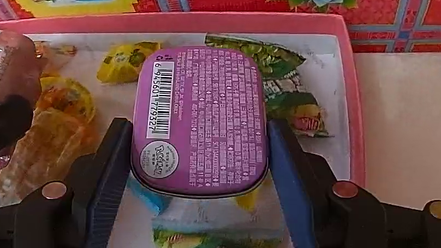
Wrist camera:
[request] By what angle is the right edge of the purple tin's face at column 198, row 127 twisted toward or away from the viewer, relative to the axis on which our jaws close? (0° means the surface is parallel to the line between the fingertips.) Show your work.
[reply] Normal (right, down, forward): (0.06, -0.38, -0.92)
Line between the fingertips: (1.00, 0.00, 0.06)
Result: 0°
